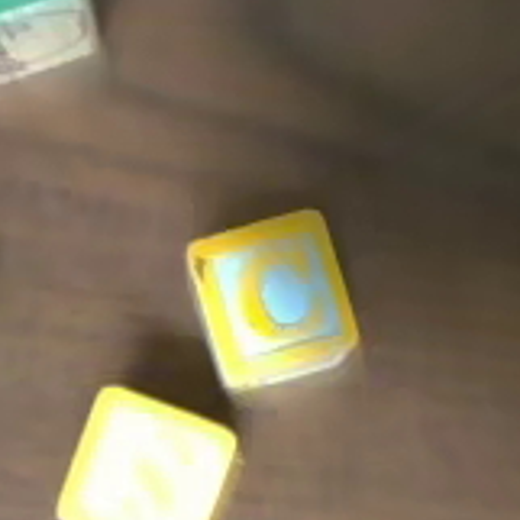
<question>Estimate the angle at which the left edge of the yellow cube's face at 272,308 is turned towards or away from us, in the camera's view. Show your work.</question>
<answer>Normal (right, down, forward): x=0.06, y=-0.24, z=-0.97
Result: Towards by 4 degrees.</answer>
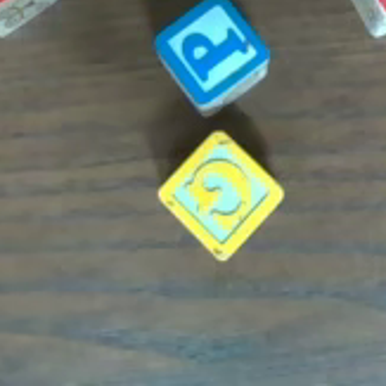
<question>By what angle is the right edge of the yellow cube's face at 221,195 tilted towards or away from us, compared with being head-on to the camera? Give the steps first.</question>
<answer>Normal (right, down, forward): x=-0.03, y=-0.03, z=-1.00
Result: 0 degrees.</answer>
